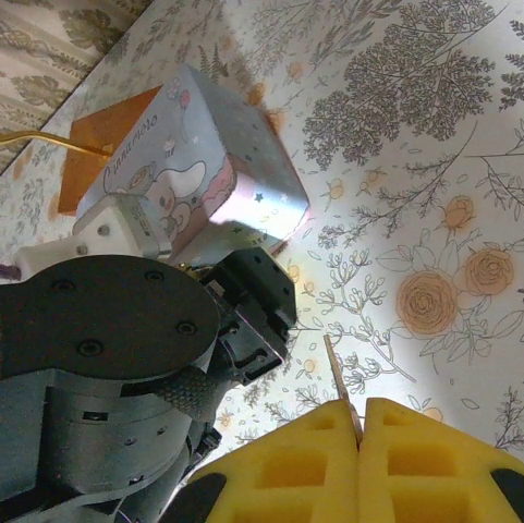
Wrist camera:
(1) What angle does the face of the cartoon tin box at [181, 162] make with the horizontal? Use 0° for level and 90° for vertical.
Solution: 1 degree.
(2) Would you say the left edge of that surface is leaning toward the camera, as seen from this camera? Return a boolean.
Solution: False
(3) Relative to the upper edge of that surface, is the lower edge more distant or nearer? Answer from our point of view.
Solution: Nearer.
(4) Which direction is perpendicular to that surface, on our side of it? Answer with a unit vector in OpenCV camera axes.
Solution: (-0.71, -0.13, -0.69)
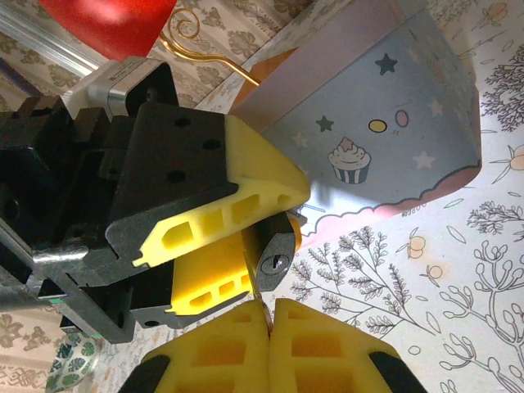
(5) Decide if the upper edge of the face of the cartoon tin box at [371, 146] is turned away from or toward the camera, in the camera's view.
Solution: Toward.
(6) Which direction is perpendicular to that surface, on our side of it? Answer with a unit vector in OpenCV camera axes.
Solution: (-0.26, 0.52, -0.81)
